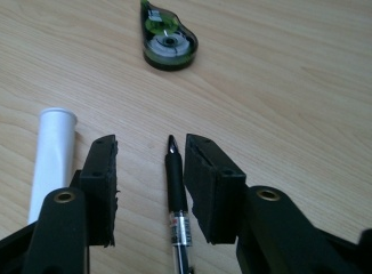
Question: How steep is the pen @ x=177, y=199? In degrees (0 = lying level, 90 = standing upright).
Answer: 1°

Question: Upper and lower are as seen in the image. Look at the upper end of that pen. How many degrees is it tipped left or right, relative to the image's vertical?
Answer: 6° left

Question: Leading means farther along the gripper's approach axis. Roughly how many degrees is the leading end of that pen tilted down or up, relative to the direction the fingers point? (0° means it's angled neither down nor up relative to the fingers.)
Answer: 41° up

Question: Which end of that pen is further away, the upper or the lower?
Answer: the upper end

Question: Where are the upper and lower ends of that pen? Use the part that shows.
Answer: x=170, y=135 and x=185, y=273

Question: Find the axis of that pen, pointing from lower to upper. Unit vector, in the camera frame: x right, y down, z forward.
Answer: x=-0.12, y=-0.86, z=0.49

